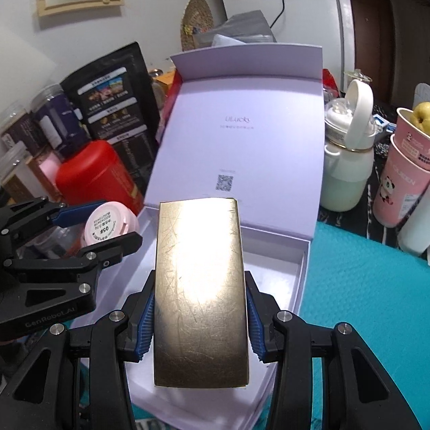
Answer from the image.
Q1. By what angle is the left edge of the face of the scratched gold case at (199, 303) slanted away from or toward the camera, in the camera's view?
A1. 6 degrees away

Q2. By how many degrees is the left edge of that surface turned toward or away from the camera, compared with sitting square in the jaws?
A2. 6 degrees away

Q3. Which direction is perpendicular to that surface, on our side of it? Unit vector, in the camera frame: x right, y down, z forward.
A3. (-0.04, -0.48, -0.88)

